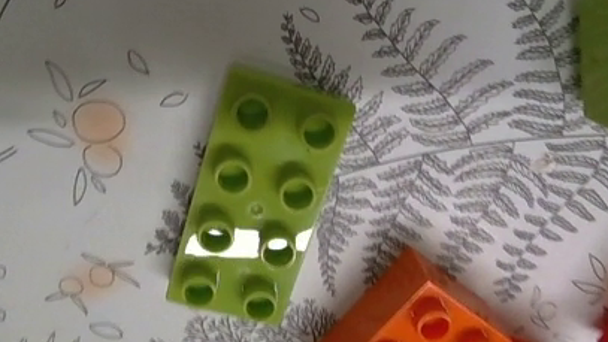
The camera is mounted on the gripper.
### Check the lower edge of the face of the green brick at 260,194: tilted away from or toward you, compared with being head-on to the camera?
away

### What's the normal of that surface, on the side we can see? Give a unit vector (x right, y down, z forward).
(0.10, 0.34, -0.93)

